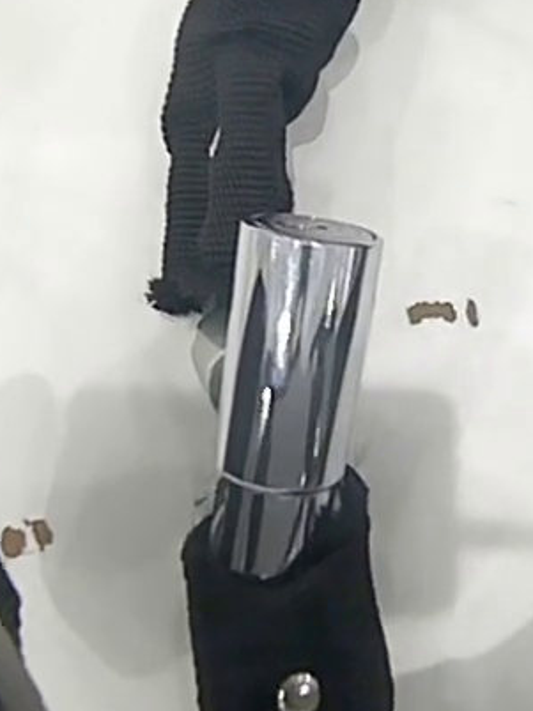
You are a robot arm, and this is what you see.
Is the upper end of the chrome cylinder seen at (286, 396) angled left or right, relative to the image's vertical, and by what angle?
right by 9 degrees
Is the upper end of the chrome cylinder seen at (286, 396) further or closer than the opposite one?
closer
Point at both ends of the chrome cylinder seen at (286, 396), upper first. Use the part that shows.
(315, 217) and (257, 578)
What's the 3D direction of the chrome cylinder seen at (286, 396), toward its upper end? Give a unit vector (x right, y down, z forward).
[0.15, -0.96, -0.23]
